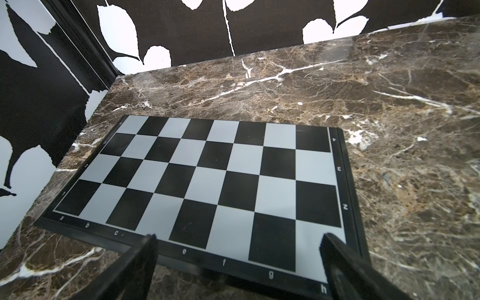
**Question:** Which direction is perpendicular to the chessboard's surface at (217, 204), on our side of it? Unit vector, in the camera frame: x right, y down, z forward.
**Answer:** (-0.11, -0.61, -0.79)

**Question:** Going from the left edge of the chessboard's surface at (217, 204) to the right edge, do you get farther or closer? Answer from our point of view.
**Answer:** Closer

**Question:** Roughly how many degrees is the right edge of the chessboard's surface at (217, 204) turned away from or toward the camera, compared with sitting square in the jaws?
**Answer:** 7 degrees toward the camera

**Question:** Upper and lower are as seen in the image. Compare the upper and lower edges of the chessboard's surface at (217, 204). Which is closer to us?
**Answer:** The lower edge

